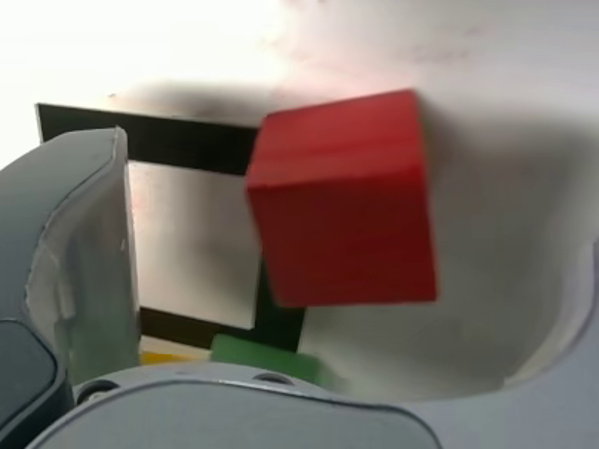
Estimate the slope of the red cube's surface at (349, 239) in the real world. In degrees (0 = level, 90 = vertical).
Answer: 3°
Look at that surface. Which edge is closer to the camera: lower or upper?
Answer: Upper
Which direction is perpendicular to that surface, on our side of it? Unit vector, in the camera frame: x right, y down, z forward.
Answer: x=-0.05, y=0.60, z=-0.80
